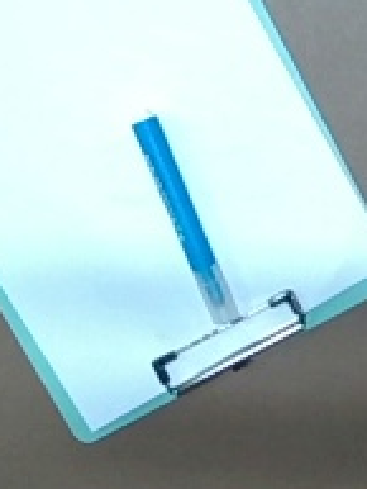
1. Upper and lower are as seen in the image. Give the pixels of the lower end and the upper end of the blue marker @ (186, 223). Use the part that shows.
(228, 325) and (144, 119)
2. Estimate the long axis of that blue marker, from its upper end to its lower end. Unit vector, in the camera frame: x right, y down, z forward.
x=0.37, y=0.90, z=0.21
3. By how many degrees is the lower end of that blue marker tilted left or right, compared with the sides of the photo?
22° right
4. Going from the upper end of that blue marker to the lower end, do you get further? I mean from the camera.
Yes
